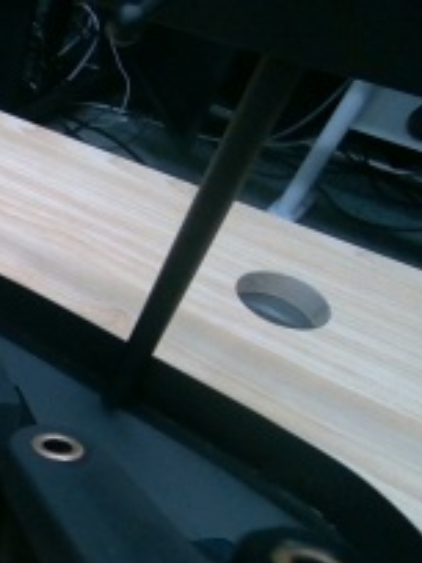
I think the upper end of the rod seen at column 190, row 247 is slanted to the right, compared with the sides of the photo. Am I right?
yes
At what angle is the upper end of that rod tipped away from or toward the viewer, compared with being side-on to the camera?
toward by 38 degrees
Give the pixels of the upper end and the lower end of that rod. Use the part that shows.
column 284, row 59 and column 111, row 405
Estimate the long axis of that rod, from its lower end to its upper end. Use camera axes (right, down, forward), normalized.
(0.34, -0.72, -0.61)
